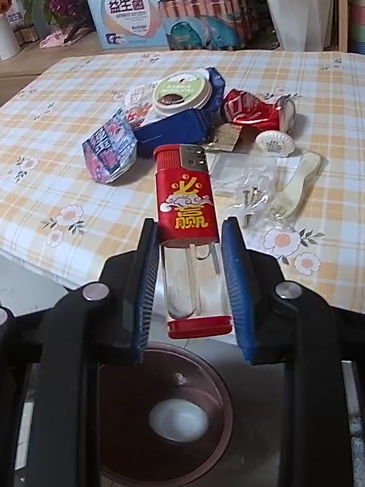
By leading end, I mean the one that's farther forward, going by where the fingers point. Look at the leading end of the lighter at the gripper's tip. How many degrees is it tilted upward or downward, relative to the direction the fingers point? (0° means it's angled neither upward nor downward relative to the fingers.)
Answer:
38° up
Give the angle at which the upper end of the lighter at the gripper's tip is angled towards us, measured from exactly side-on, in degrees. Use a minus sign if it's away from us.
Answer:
-23
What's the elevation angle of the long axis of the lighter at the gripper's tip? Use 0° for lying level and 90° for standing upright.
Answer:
16°
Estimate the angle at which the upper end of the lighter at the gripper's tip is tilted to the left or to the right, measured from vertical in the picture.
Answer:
8° left
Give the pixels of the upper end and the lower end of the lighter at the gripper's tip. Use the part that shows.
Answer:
<177, 143> and <203, 337>
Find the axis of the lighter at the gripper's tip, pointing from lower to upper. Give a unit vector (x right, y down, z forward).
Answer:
[-0.11, -0.93, 0.35]
